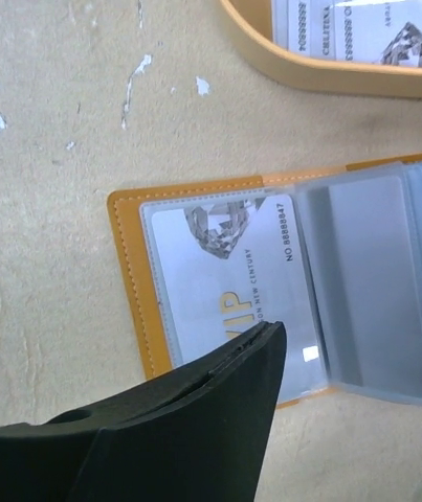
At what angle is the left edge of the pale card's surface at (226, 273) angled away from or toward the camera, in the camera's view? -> 2 deg away from the camera.
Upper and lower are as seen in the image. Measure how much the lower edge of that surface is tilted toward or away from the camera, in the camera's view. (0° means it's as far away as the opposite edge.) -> 8 deg away from the camera.
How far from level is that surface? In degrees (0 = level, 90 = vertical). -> 0 deg.
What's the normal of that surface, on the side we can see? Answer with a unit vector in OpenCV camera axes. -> (-0.06, 0.09, -0.99)
